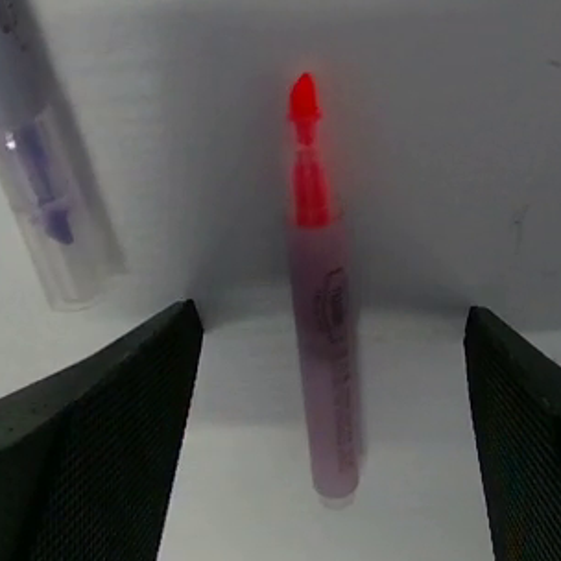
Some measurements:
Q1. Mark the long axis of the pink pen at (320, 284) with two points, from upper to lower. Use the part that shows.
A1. (303, 74) and (339, 502)

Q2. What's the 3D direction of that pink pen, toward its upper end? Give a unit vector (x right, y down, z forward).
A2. x=-0.10, y=-0.79, z=-0.61

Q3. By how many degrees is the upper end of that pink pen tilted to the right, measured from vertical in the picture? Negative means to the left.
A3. -5

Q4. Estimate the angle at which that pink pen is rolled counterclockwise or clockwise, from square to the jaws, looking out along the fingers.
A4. 3° CCW

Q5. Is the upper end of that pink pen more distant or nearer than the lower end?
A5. nearer

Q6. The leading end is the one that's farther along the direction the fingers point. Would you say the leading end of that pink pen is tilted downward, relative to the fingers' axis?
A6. no

